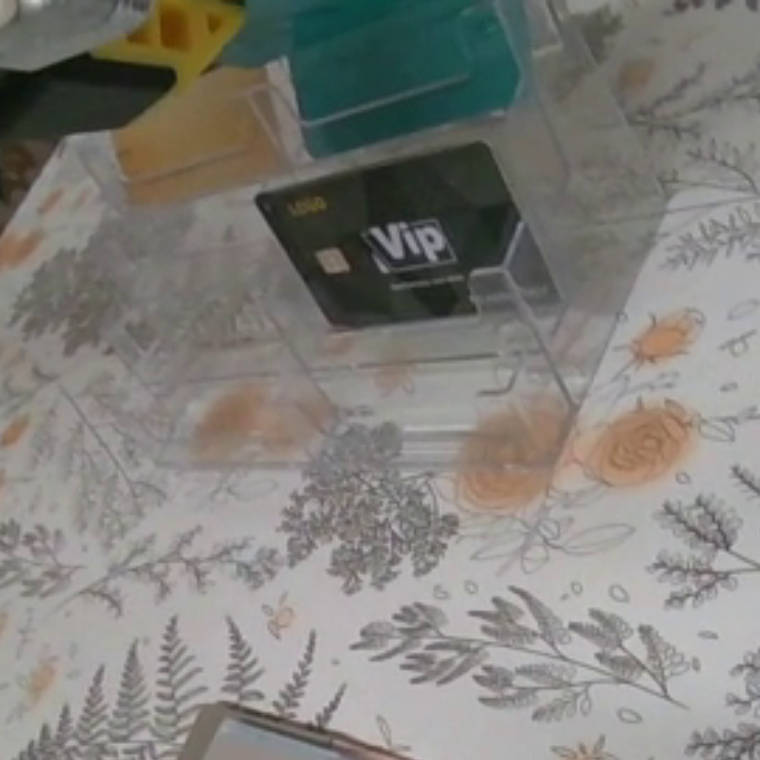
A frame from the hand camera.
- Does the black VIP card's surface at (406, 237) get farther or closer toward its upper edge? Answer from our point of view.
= closer
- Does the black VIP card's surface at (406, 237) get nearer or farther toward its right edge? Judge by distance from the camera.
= nearer
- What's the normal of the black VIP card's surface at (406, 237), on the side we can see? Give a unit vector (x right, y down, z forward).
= [-0.49, 0.66, -0.57]
